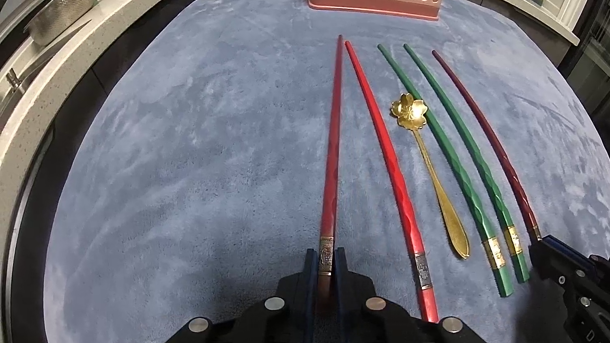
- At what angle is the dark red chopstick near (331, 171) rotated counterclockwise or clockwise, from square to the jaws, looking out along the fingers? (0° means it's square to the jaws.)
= 5 degrees clockwise
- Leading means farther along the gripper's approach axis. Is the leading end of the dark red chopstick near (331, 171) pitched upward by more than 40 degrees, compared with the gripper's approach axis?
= Yes
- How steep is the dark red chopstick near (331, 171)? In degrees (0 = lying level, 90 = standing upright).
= 0 degrees
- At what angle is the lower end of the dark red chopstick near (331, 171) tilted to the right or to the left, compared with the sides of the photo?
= 4 degrees to the left
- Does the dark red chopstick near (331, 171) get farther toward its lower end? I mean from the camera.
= No
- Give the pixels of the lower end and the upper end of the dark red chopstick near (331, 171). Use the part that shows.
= (322, 308) and (339, 35)
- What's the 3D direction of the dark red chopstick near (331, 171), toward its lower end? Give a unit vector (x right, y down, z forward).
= x=-0.11, y=0.86, z=-0.50
